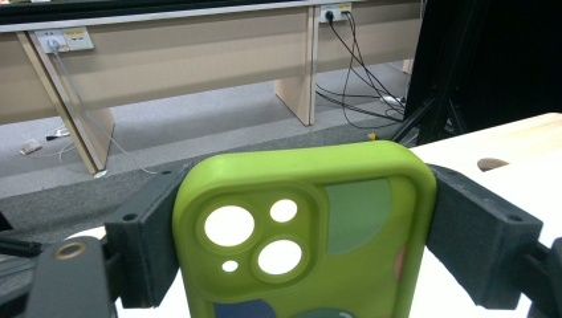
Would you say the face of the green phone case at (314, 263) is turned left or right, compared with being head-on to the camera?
right
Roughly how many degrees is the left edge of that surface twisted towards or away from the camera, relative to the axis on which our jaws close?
towards the camera by 8 degrees
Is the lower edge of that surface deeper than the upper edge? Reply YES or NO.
YES
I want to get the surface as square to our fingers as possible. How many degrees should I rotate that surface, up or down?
turn it up by 2 degrees
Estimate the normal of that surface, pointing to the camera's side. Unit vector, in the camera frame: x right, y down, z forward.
x=0.15, y=0.33, z=-0.93
